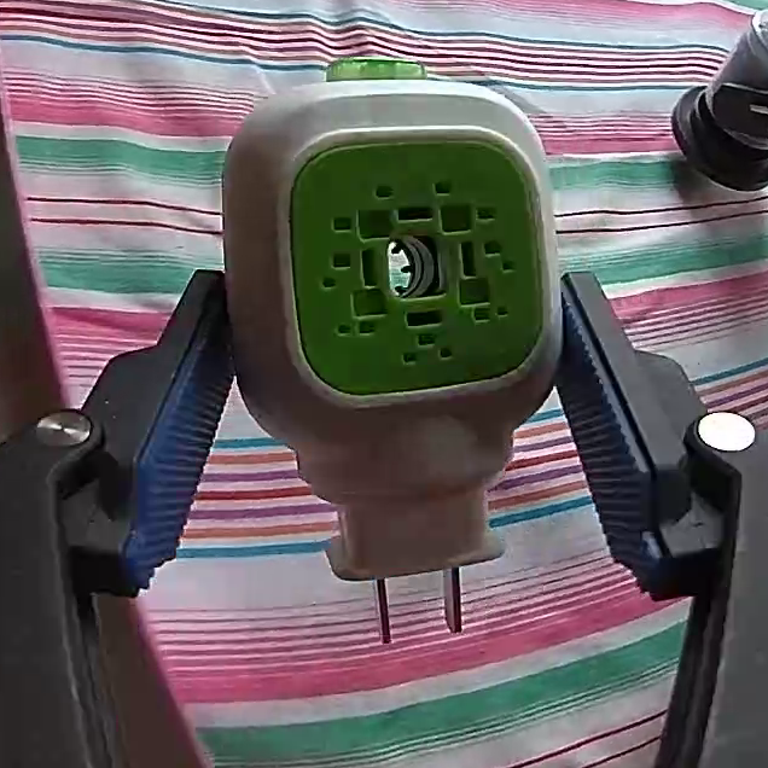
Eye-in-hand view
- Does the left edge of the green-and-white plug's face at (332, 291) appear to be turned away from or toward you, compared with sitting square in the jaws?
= toward
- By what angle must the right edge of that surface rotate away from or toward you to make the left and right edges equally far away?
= turn it 7 deg toward me
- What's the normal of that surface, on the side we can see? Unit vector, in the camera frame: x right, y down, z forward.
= (0.18, 0.15, -0.97)
